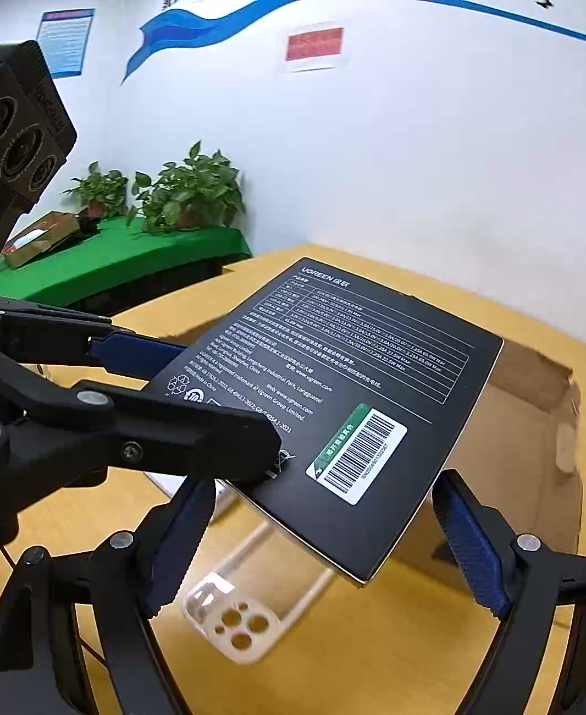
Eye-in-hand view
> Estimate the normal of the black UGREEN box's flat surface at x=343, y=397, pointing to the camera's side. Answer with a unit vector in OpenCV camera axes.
(-0.15, -0.63, -0.76)
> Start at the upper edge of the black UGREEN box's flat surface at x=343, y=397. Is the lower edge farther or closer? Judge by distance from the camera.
closer
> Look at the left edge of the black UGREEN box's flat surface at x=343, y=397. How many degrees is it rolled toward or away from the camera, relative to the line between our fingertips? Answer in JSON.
{"direction": "away", "degrees": 5}
